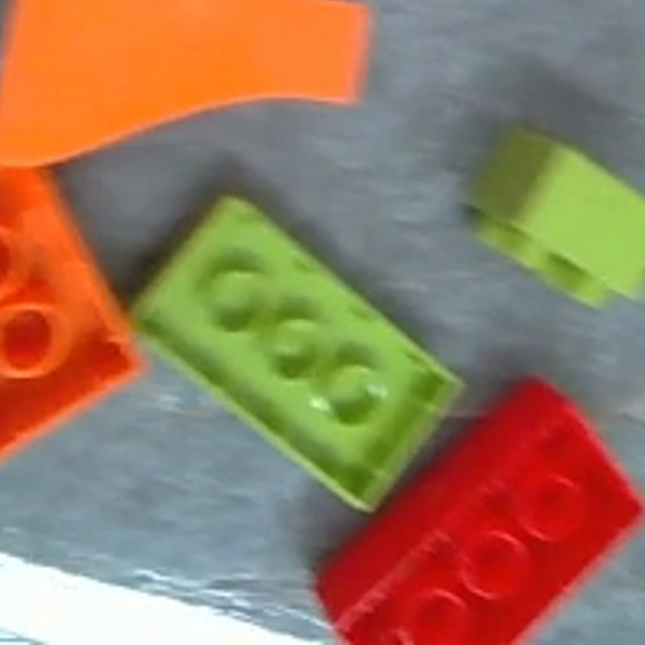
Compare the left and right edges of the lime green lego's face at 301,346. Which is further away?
the right edge
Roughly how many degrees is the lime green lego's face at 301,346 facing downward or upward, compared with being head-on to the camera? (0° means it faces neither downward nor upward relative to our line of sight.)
downward by 19°
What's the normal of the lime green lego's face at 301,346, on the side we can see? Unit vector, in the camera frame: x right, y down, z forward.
(0.24, 0.30, -0.92)
